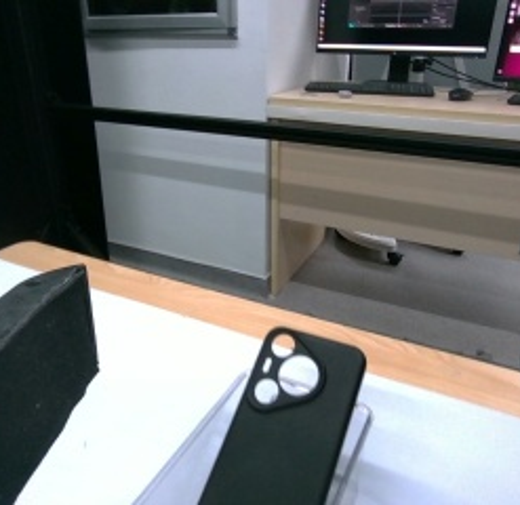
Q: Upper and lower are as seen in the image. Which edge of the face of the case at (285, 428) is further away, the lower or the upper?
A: the upper edge
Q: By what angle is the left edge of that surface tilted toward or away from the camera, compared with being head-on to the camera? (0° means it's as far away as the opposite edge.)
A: away from the camera by 12°
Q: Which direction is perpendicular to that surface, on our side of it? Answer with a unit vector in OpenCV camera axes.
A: x=-0.25, y=-0.53, z=-0.81
